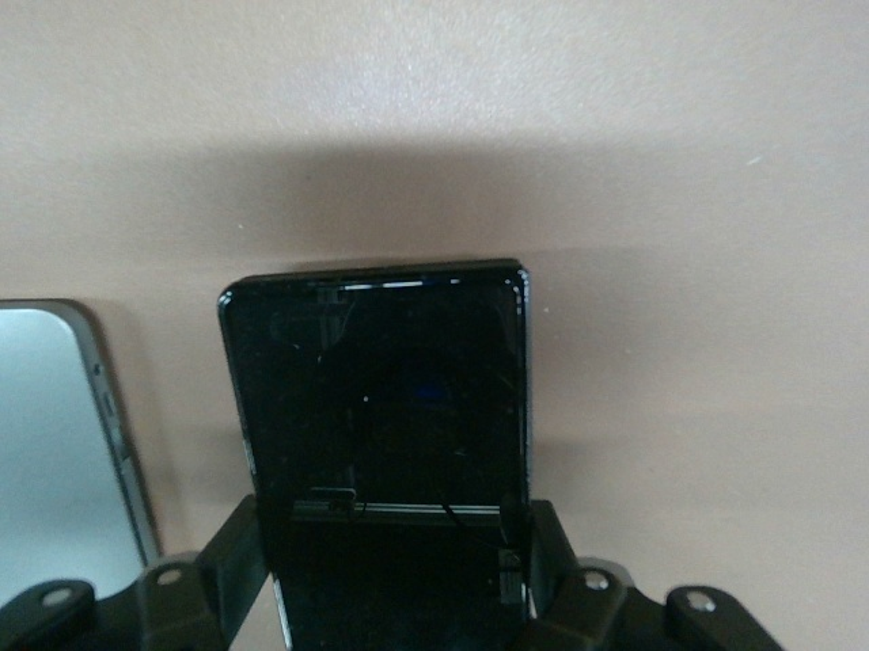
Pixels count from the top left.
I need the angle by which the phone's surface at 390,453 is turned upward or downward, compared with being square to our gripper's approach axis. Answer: Down by 11°
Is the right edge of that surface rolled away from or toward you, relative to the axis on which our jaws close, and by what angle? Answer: Toward by 3°
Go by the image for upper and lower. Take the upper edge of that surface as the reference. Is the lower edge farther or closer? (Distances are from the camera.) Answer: Farther
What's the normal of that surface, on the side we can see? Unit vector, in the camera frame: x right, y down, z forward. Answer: [-0.05, 0.30, -0.95]
